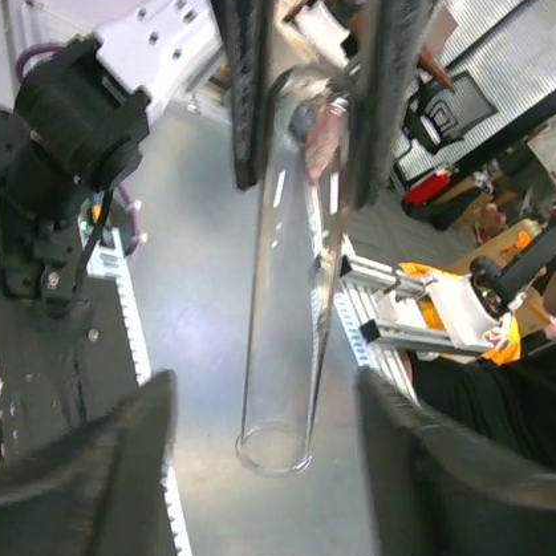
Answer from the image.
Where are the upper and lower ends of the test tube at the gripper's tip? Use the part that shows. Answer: [314, 66] and [271, 475]
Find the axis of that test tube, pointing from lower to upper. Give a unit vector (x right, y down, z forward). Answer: x=0.07, y=-0.84, z=-0.54
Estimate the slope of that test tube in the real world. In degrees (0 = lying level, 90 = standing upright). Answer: 50 degrees
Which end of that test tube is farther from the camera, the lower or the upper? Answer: lower
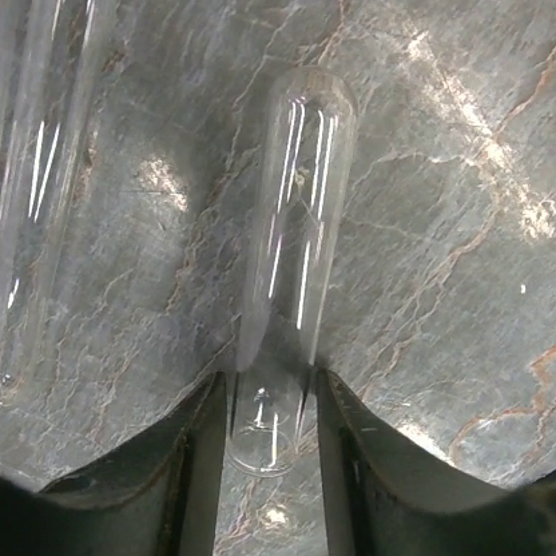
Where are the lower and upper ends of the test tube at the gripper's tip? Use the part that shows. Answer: [257, 475] and [322, 68]
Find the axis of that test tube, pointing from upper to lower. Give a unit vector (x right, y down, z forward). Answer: x=-0.14, y=0.92, z=0.36
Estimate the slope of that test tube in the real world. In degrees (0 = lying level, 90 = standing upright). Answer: 0 degrees
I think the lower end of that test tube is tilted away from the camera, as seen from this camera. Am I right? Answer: yep
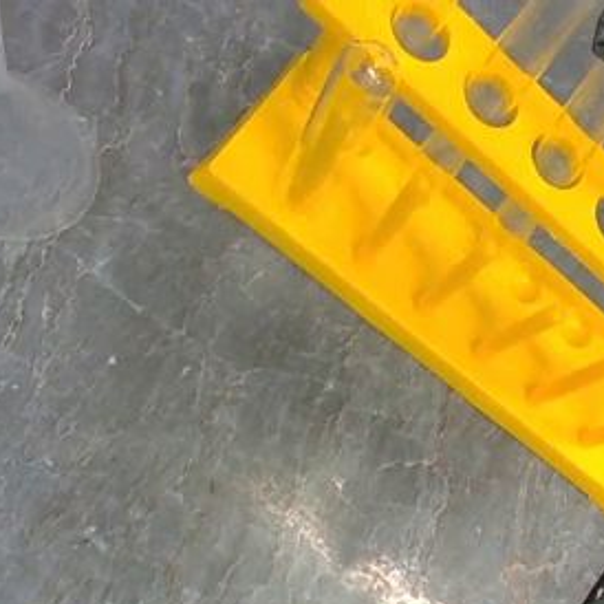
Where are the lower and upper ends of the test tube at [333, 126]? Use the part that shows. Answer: [284, 201] and [384, 48]
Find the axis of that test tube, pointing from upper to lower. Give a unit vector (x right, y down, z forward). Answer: x=-0.31, y=0.35, z=0.88
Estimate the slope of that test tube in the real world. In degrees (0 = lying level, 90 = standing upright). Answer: 85 degrees
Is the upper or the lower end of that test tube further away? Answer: lower
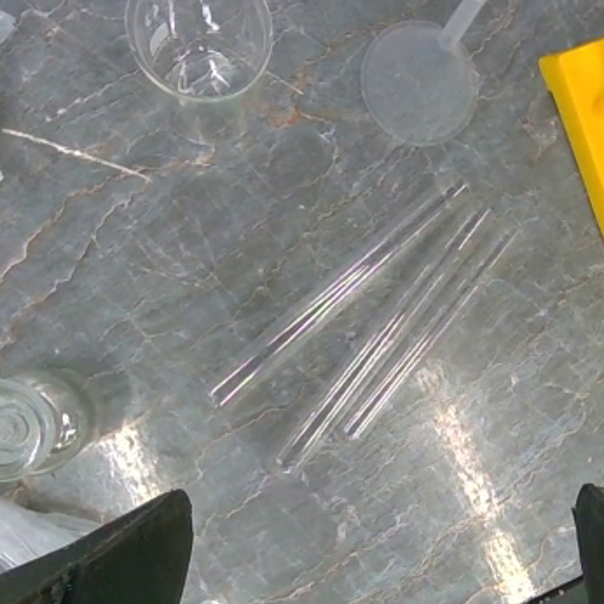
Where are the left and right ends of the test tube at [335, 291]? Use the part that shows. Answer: [212, 401] and [461, 179]
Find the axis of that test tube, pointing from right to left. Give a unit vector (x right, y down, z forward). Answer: x=-0.74, y=0.66, z=-0.12
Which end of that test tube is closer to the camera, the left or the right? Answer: left
